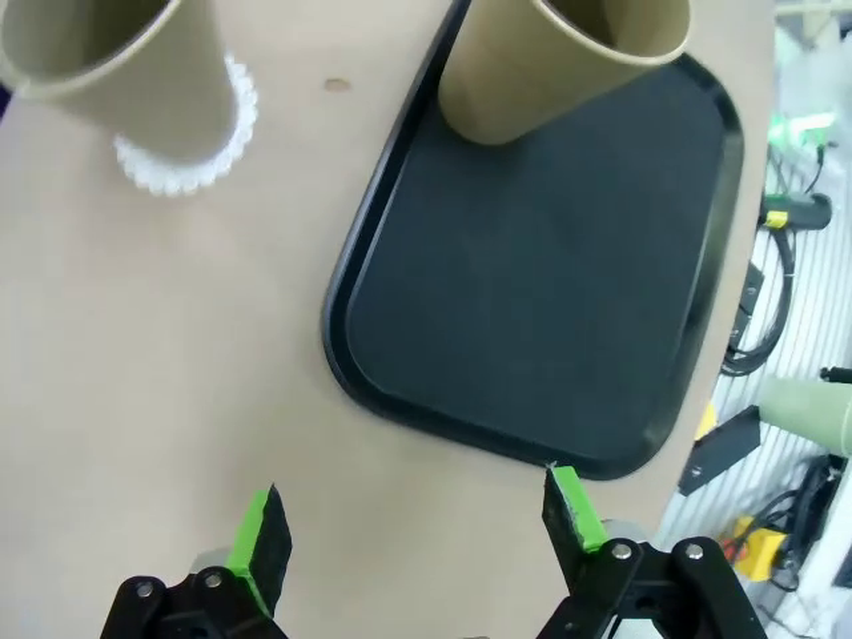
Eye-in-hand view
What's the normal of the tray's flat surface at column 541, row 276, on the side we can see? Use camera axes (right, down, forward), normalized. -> (0.20, 0.06, -0.98)
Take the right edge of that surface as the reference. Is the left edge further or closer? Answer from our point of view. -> closer
